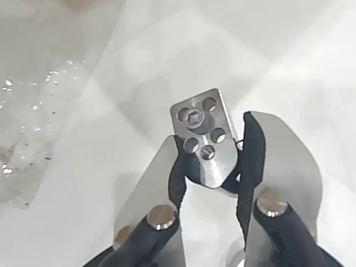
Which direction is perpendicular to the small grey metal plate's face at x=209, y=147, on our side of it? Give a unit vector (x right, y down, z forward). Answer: (-0.12, -0.18, -0.98)
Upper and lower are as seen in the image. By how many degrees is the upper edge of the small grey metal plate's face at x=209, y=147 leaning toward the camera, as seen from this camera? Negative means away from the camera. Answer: -7
